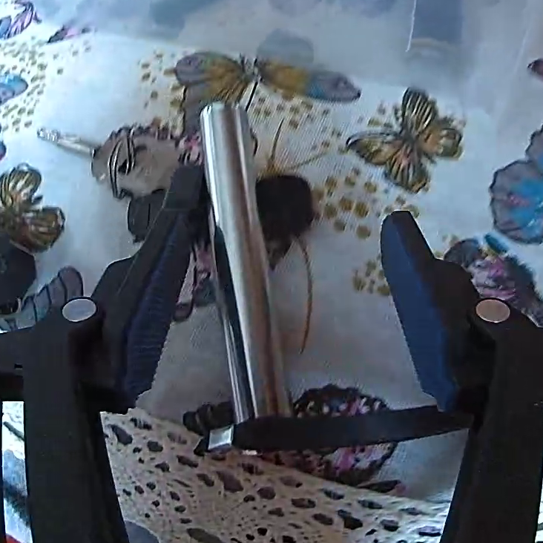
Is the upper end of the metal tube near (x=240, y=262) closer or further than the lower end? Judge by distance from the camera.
Further

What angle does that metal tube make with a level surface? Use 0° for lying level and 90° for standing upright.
7 degrees

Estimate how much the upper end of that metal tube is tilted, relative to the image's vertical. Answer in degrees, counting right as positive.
-7

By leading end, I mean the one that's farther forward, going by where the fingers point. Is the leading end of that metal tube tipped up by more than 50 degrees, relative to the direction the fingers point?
No

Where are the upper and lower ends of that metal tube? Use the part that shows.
(x=223, y=102) and (x=263, y=419)

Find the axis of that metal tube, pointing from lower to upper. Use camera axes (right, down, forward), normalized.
x=-0.14, y=-0.95, z=0.27

